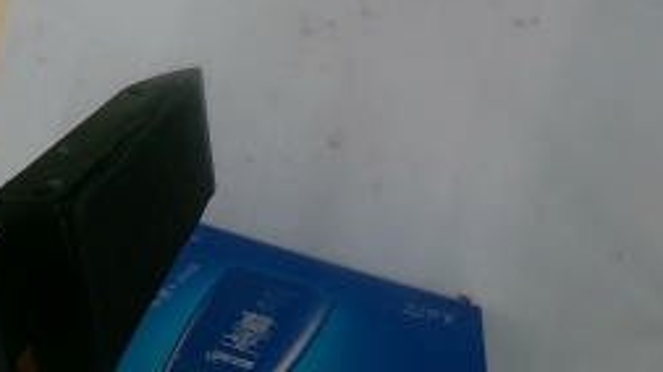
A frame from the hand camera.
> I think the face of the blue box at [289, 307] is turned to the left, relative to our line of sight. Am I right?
no
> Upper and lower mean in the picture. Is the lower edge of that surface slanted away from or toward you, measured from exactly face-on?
toward
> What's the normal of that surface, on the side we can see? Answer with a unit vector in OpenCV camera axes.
x=0.22, y=-0.93, z=-0.30
